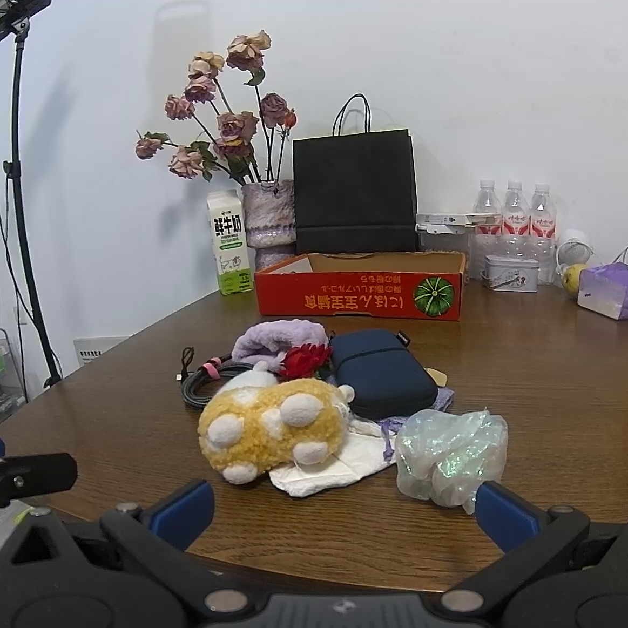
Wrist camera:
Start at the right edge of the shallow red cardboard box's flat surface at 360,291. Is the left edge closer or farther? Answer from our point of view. Farther.
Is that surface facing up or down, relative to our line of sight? Down.
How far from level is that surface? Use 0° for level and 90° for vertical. 88 degrees.
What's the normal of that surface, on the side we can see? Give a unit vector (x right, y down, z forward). x=-0.36, y=0.31, z=-0.88
